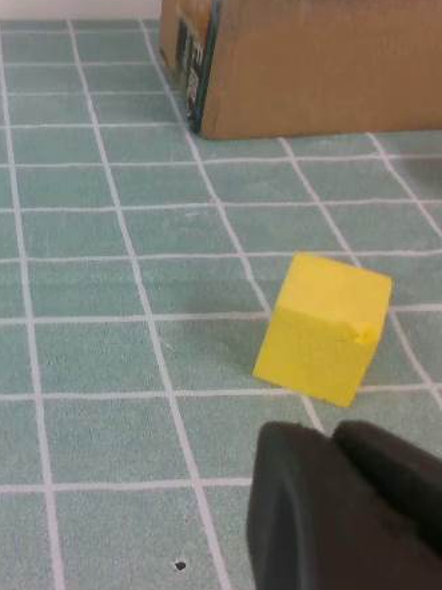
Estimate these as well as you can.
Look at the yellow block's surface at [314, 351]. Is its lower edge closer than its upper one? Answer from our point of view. No
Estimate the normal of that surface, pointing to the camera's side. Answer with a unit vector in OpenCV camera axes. x=-0.26, y=0.54, z=-0.80
